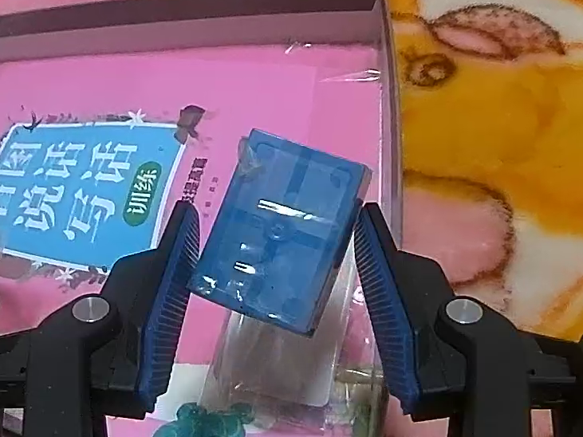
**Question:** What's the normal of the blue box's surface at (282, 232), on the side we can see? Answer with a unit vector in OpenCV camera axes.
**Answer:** x=-0.06, y=-0.11, z=-0.99

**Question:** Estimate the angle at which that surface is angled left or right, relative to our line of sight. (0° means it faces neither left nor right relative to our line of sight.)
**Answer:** 5° left

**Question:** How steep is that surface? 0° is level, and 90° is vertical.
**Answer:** 22°

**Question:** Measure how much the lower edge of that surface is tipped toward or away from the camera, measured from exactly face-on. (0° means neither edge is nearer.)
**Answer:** 5° toward the camera

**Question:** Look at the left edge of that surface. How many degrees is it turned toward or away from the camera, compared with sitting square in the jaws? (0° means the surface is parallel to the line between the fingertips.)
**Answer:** 6° away from the camera

